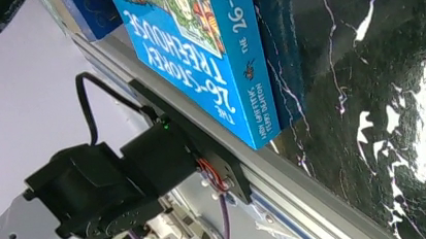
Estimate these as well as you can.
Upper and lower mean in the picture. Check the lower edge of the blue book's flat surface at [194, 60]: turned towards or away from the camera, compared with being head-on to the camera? Away
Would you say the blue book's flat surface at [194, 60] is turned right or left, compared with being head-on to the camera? Left
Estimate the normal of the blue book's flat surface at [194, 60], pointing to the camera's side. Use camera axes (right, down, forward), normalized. x=-0.78, y=0.56, z=-0.27
